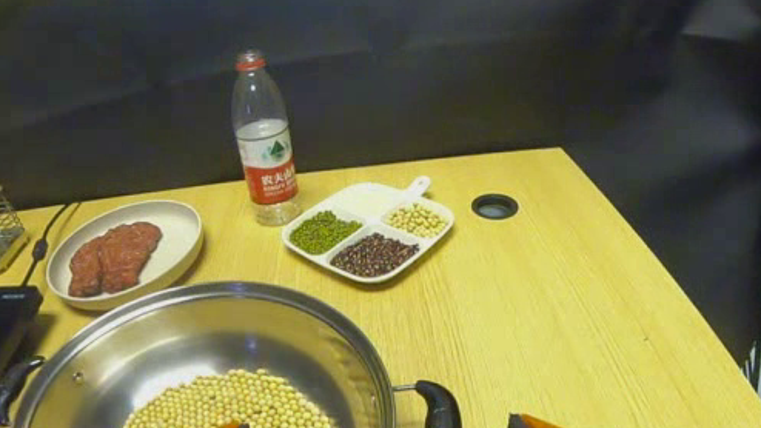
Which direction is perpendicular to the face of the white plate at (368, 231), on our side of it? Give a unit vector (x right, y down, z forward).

(-0.12, -0.81, -0.58)

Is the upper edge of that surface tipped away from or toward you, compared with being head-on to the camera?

away from me

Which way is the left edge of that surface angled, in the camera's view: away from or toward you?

away from me

